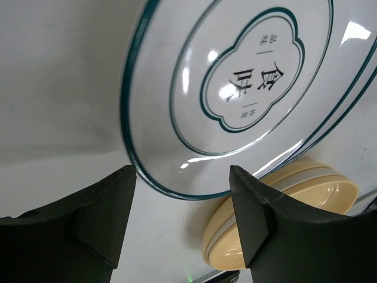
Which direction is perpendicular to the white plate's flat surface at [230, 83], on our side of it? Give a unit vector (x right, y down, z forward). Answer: (0.40, 0.60, -0.69)
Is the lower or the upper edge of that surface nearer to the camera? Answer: the upper edge
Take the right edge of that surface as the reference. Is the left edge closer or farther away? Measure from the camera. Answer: closer
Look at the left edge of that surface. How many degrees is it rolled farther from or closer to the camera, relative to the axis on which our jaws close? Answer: 24 degrees closer to the camera
